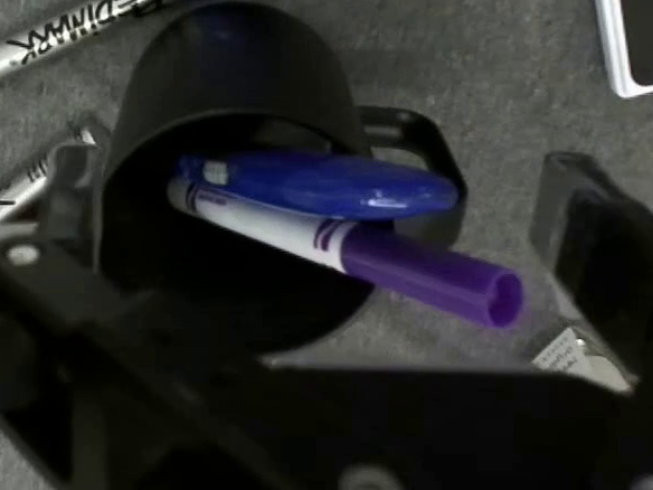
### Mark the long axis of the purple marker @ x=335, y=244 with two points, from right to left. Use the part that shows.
x=521, y=305 and x=167, y=190

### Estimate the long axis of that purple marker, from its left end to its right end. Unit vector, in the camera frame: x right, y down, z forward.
x=0.65, y=0.20, z=-0.73

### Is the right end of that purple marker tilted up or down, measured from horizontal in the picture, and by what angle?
Down by 18 degrees

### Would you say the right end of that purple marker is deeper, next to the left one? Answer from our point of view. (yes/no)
No

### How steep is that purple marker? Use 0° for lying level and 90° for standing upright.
49 degrees

